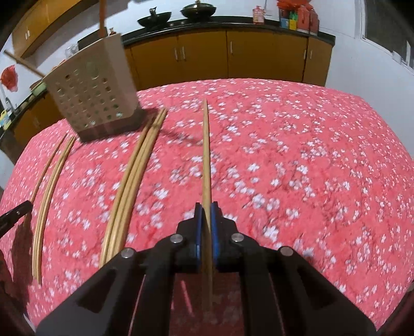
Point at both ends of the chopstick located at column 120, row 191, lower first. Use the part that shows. column 101, row 268 and column 152, row 117
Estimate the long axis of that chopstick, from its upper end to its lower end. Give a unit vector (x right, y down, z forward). [-0.04, 0.79, -0.62]
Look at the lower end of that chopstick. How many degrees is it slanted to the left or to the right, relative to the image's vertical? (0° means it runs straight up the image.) To the left by 19°.
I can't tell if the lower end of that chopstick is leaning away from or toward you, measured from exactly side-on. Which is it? Toward me.
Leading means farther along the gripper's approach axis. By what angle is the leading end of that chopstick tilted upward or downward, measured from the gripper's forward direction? Upward by 37°.
